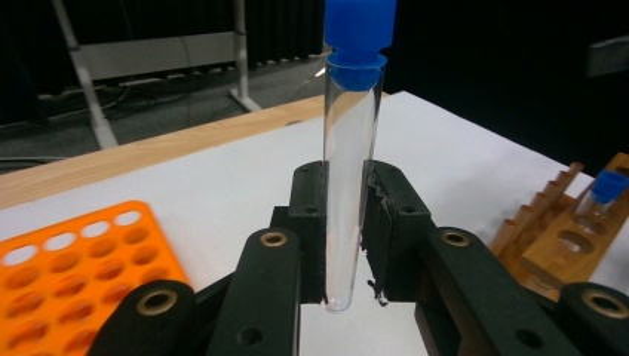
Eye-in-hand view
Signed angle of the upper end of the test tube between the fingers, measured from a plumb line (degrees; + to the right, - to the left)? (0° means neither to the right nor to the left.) -6
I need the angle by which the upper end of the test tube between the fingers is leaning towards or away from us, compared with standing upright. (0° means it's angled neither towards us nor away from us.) 3° away
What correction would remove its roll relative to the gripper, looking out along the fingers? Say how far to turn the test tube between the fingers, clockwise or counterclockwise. 0°
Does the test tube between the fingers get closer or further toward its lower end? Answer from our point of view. further
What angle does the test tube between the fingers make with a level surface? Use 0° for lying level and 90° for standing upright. 84°
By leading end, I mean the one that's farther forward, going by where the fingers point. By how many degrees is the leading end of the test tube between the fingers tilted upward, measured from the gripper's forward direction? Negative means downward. -74
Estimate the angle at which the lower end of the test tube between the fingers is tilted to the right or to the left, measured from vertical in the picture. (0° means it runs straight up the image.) 4° left
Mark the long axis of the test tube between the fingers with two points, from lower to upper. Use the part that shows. x=337, y=312 and x=356, y=53
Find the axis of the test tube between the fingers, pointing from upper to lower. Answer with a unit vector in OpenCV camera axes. [-0.01, 0.83, 0.55]
